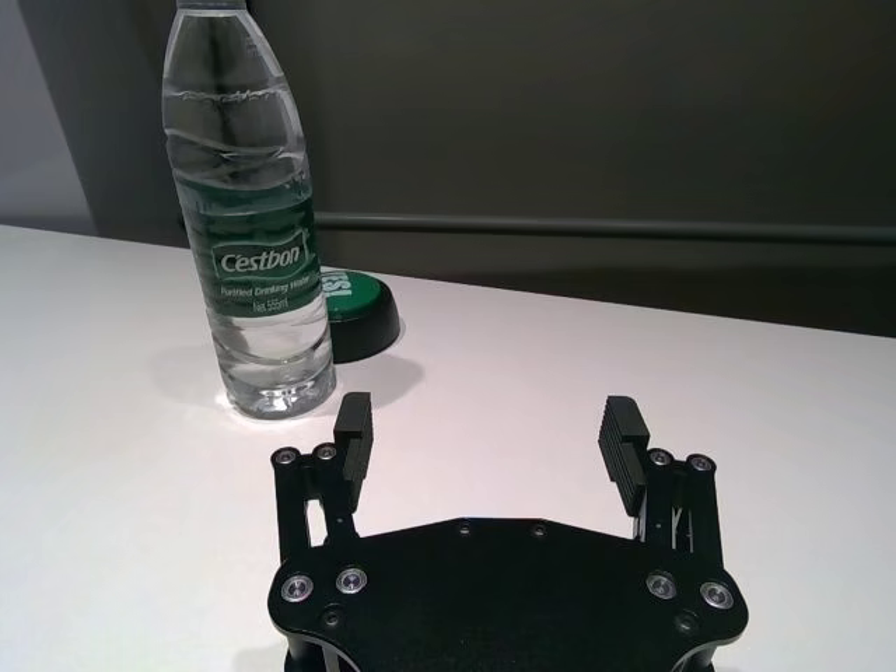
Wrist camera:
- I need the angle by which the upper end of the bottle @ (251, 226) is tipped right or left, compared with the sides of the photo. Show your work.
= Ends: upper (205, 0); lower (289, 416)
Result: 11° left.
